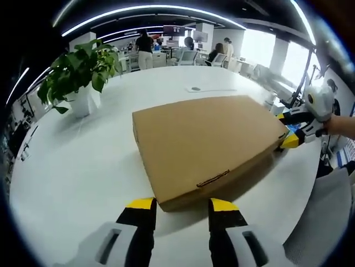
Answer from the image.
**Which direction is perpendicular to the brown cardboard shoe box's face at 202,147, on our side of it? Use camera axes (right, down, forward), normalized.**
(0.03, -0.71, -0.71)

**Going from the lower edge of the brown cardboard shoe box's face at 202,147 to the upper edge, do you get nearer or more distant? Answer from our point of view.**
More distant

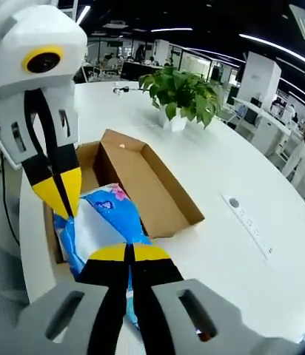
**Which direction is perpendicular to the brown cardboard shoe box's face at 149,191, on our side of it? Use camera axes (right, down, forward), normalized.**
(0.59, -0.72, -0.37)

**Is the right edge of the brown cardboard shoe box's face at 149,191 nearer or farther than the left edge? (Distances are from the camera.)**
Farther

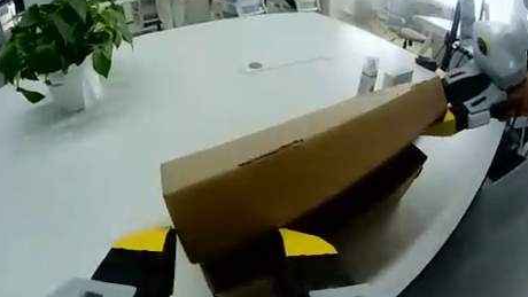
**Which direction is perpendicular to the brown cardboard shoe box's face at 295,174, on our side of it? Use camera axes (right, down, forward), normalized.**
(0.44, 0.04, -0.90)

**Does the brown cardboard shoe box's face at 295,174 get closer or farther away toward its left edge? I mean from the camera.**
Closer

